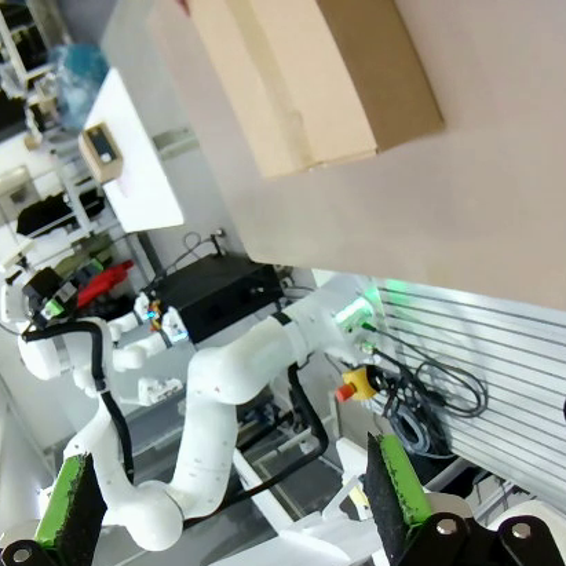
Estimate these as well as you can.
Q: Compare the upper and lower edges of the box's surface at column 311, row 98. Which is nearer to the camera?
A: upper
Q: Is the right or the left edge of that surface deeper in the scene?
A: left
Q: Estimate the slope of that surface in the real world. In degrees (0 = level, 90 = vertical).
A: 1°
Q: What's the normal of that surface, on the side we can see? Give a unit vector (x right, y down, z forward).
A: [-0.81, 0.44, -0.40]
